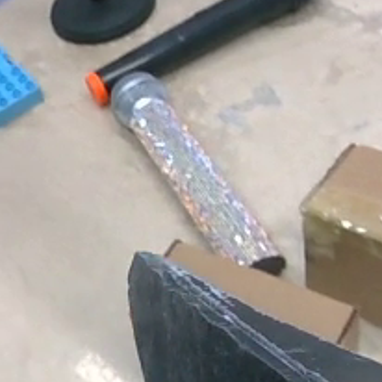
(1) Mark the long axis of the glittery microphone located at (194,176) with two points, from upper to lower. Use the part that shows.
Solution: (123,78) and (268,280)
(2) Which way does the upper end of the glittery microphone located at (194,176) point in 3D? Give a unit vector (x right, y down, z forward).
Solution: [-0.44, -0.67, 0.60]
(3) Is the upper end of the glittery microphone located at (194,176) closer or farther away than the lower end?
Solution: farther away
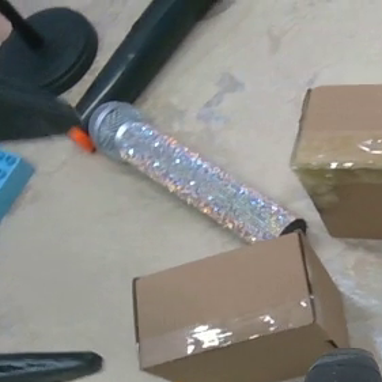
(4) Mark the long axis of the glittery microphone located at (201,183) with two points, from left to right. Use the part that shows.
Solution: (93,112) and (295,245)
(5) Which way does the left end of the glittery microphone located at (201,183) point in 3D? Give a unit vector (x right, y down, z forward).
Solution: [-0.63, -0.41, 0.66]
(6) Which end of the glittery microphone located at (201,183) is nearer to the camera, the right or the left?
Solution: right
